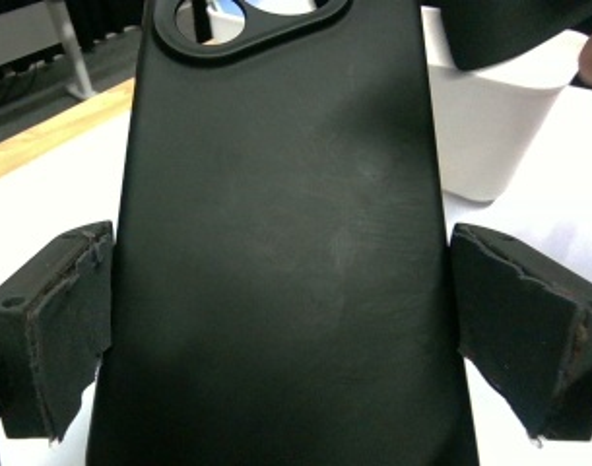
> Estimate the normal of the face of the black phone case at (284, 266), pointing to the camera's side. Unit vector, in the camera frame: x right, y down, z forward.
x=0.04, y=-0.24, z=-0.97
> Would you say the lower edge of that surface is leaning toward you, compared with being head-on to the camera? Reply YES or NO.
YES
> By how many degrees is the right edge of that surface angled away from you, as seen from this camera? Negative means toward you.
1
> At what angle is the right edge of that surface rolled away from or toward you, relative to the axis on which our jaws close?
Toward by 5 degrees
